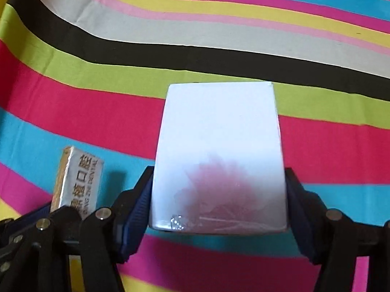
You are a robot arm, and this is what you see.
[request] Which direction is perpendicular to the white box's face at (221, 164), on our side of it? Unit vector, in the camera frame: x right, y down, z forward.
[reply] (-0.14, -0.37, -0.92)
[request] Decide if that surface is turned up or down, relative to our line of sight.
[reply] Up.
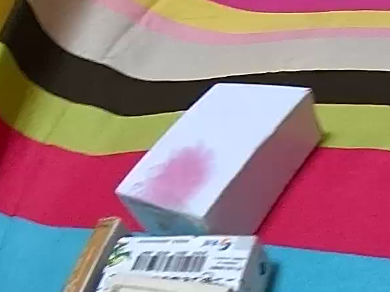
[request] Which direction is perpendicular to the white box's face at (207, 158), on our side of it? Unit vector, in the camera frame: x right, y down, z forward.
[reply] (-0.41, -0.73, -0.55)
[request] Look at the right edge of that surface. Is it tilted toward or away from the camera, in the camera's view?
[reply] Toward.
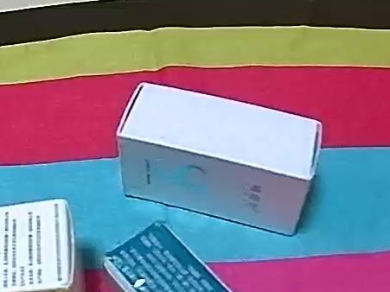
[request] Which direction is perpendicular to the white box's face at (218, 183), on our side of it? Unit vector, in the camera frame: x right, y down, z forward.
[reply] (-0.24, 0.69, -0.69)
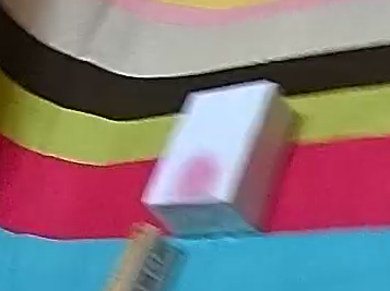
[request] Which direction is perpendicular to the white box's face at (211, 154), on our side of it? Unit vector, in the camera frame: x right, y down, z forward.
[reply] (-0.52, -0.64, -0.57)
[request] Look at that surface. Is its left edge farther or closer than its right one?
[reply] Farther.
